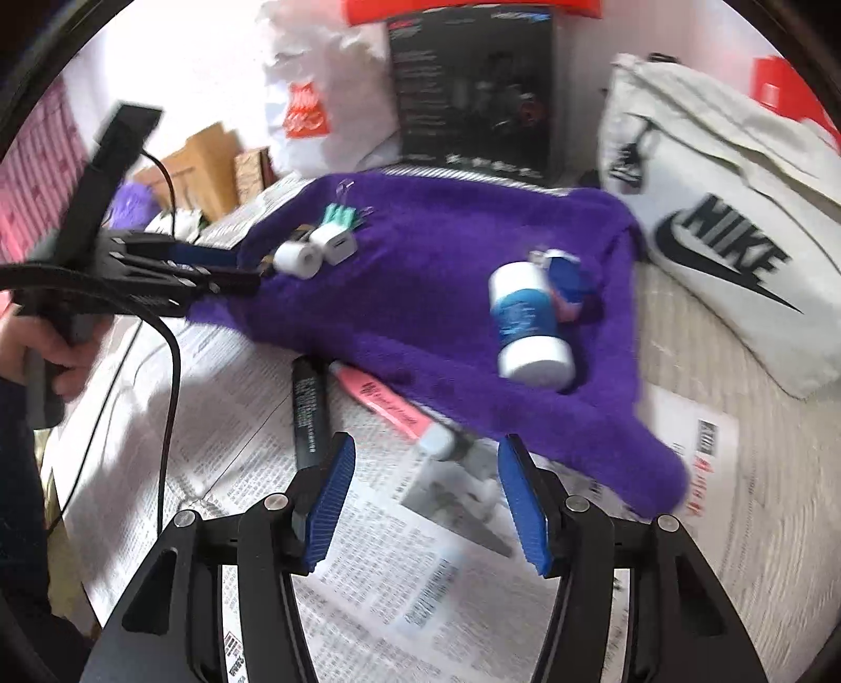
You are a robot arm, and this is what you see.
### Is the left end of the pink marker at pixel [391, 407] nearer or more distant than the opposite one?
more distant

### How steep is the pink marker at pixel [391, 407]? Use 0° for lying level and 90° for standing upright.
1 degree

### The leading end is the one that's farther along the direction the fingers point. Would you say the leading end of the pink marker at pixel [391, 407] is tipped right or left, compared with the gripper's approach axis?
left

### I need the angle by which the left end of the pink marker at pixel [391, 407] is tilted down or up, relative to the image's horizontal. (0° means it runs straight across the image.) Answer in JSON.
{"direction": "up", "degrees": 36}

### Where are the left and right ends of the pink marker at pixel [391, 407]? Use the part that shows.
[331, 362] and [452, 450]

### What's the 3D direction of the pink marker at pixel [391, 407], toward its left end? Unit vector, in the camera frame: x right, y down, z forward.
x=-0.76, y=-0.44, z=0.47

